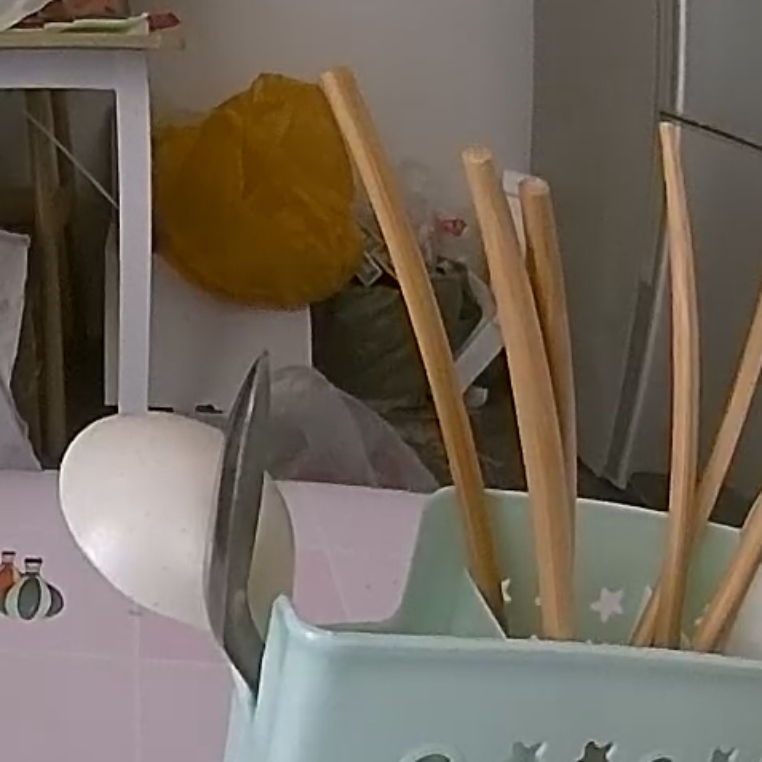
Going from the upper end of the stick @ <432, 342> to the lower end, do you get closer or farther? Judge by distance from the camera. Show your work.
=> Ends: lower <494, 627>; upper <333, 69>
Axis, upper to lower (right, down, forward): x=0.25, y=0.95, z=0.21
Result: Farther.
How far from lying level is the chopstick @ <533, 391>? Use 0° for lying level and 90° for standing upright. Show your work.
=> Ends: lower <560, 639>; upper <476, 148>
Axis, upper to lower (right, down, forward): x=0.21, y=0.80, z=0.56
Up: x=0.16, y=-0.94, z=-0.30
Result: 63 degrees.
